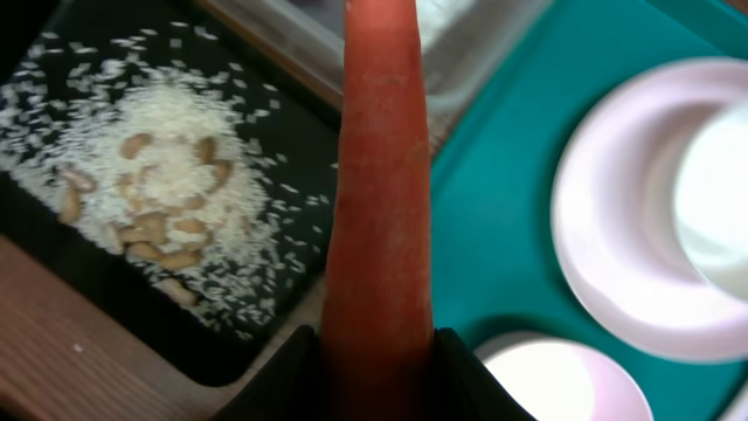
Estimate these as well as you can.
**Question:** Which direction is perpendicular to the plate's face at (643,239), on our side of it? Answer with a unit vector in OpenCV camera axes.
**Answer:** (-0.05, 0.05, -1.00)

